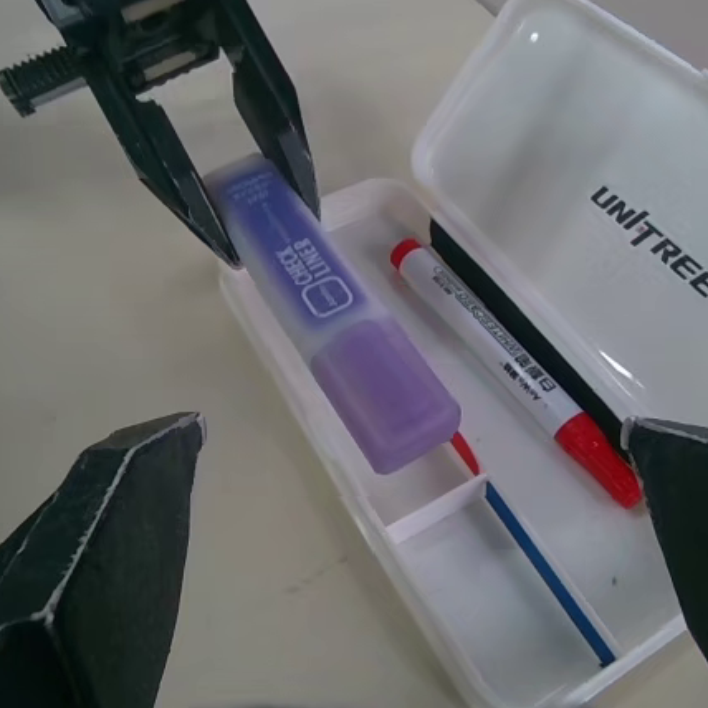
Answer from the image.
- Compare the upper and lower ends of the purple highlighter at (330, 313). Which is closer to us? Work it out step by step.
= Ends: lower (429, 453); upper (227, 165)
Axis, upper to lower (right, down, forward): x=0.50, y=0.72, z=-0.47
Result: lower
